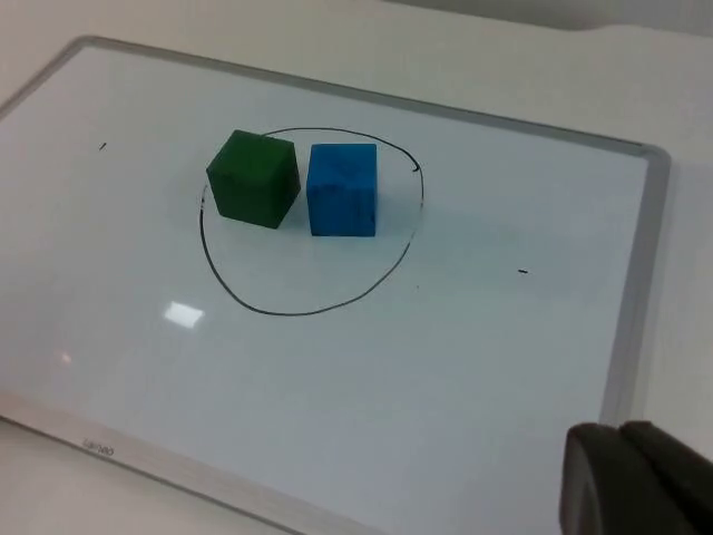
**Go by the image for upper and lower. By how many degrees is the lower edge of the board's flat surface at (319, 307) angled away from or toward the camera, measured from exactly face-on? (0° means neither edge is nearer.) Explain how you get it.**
Normal (right, down, forward): x=-0.03, y=-0.65, z=-0.75
Result: toward by 38°

